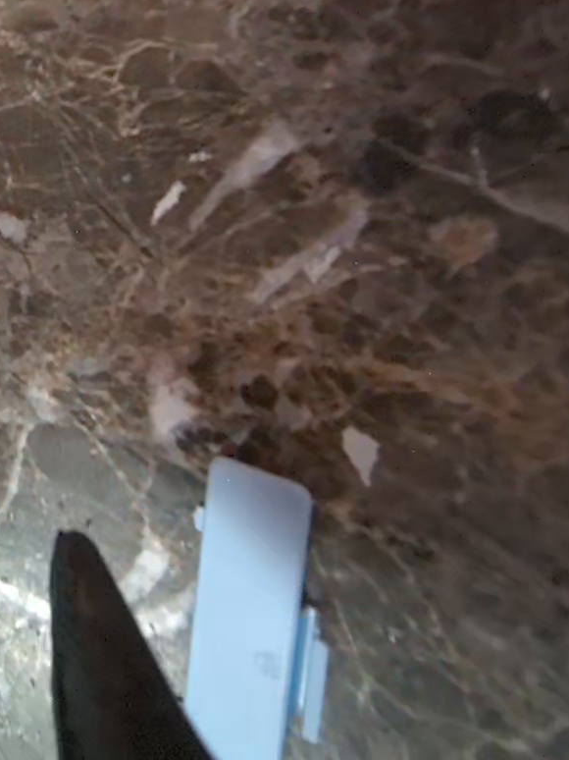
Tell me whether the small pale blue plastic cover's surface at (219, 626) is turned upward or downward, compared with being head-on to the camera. Down
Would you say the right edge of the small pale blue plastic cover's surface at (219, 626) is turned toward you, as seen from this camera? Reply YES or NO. YES
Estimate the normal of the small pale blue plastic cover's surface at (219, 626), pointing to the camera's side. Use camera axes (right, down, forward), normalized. [-0.27, 0.19, -0.95]
